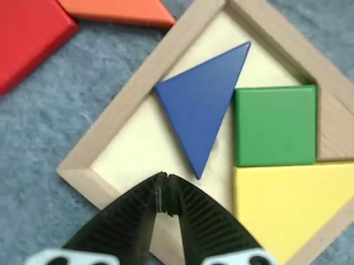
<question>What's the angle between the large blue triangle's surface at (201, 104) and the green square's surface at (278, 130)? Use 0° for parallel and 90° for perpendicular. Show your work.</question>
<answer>Normal (right, down, forward): (-0.05, 0.08, -1.00)
Other normal: (-0.04, 0.08, -1.00)
Result: 1°.</answer>
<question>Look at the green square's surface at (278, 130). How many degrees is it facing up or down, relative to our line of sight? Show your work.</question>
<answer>Normal (right, down, forward): (-0.04, 0.08, -1.00)
Result: 4° down.</answer>
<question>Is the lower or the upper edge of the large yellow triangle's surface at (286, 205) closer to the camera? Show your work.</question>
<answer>Normal (right, down, forward): (-0.06, 0.09, -0.99)
Result: Upper.</answer>
